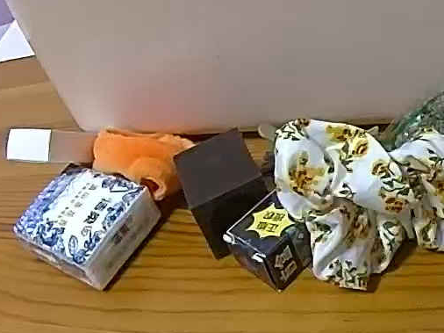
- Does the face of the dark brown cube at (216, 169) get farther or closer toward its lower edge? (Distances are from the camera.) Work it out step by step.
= Normal (right, down, forward): [-0.31, -0.73, -0.60]
Result: Closer.
